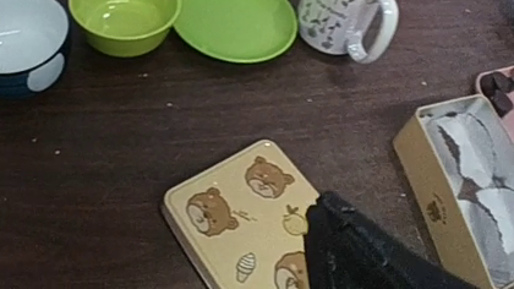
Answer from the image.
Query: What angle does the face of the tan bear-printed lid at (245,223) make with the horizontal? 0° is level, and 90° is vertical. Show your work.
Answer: Normal (right, down, forward): x=0.27, y=-0.50, z=-0.82
Up: x=0.25, y=-0.50, z=-0.83
Result: 2°
